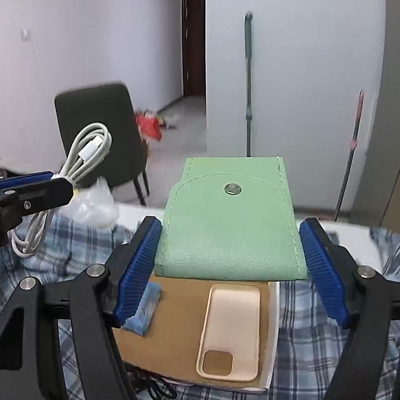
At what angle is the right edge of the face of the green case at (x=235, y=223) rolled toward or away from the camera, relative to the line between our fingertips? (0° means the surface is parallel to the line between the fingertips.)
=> 0°.
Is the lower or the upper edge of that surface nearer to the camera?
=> Lower.
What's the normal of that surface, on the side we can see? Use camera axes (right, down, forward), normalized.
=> (-0.06, -0.72, -0.69)
